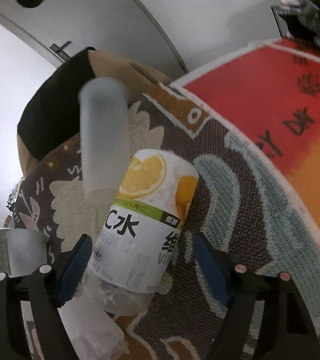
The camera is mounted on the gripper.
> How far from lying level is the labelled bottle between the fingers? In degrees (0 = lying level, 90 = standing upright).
2 deg
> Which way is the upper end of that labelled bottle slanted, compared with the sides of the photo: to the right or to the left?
To the right
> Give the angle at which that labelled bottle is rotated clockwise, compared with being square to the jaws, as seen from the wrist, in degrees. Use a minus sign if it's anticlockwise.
23
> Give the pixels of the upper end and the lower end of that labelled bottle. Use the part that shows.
x=169, y=152 and x=108, y=312
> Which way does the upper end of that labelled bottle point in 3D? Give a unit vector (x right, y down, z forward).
[0.33, -0.90, 0.28]
